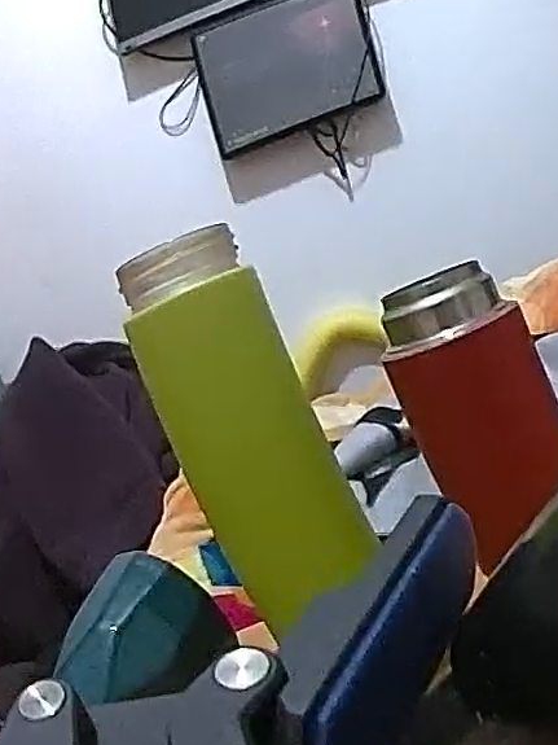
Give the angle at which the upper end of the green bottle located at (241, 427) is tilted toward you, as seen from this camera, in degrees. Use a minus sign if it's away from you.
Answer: 8
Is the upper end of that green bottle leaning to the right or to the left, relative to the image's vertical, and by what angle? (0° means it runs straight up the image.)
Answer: 23° left.
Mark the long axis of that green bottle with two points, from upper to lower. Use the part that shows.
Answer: (174, 238) and (328, 608)
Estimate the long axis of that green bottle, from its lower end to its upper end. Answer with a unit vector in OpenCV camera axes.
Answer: [-0.37, -0.92, -0.08]
